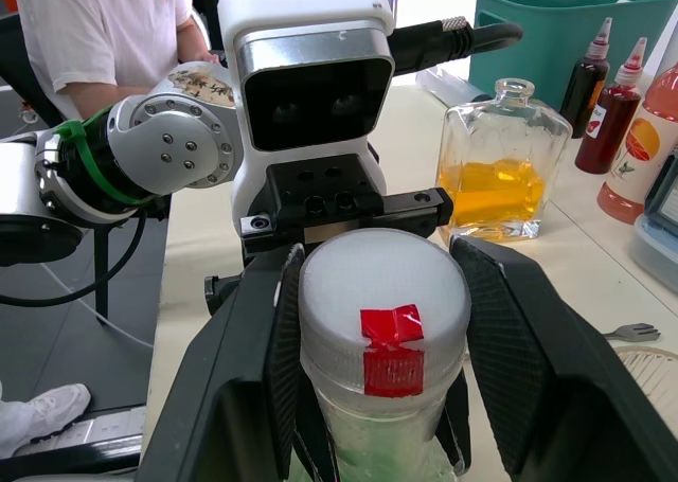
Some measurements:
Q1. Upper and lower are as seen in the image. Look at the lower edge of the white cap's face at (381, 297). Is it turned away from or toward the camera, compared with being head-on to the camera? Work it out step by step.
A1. Normal (right, down, forward): [-0.03, -0.78, -0.63]
Result: Toward.

